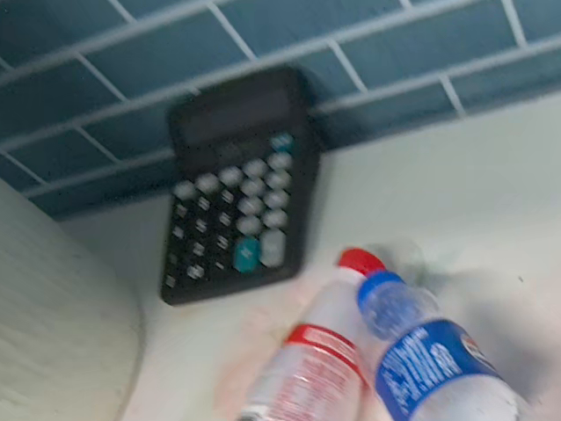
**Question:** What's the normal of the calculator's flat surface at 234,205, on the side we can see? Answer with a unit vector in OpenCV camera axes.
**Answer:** [-0.64, -0.49, -0.60]

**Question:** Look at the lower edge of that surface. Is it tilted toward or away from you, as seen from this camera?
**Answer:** toward

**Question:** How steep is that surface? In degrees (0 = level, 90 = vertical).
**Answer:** 9°

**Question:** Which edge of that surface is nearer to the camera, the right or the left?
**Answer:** right

